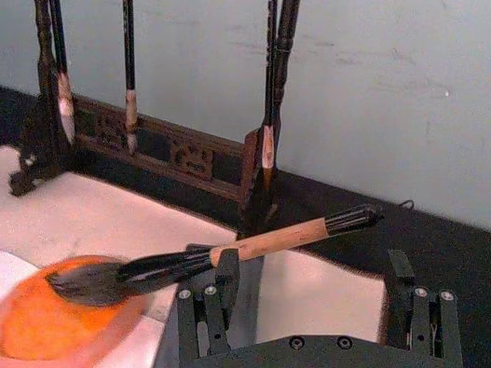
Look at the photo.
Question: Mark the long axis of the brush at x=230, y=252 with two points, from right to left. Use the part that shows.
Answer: x=381, y=210 and x=47, y=301

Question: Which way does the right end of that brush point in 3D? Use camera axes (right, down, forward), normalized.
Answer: x=0.90, y=-0.28, z=-0.35

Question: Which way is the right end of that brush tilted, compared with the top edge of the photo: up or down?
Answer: up

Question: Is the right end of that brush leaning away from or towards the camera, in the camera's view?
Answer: towards the camera

